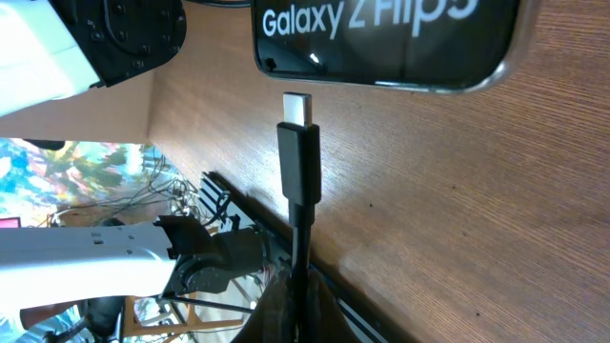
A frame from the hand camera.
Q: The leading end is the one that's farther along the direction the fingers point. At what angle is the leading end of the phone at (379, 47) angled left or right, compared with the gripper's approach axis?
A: left by 42°
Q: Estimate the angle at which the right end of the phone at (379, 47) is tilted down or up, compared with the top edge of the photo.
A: down by 3°
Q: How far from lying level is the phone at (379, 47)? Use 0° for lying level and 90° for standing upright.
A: 2°
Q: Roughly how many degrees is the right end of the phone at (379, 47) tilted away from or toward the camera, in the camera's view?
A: toward the camera by 42°
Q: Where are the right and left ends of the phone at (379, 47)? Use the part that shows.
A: (526, 54) and (252, 41)
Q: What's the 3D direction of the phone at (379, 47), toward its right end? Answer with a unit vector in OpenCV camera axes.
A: (0.67, 0.31, -0.68)
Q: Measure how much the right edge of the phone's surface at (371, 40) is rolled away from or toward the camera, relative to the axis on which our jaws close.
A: toward the camera by 48°
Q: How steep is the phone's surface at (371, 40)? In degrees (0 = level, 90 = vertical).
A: 13°
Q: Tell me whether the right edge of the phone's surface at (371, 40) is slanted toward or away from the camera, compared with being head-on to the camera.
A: toward the camera
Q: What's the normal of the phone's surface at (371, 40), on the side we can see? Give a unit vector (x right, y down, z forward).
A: (-0.74, 0.23, -0.63)
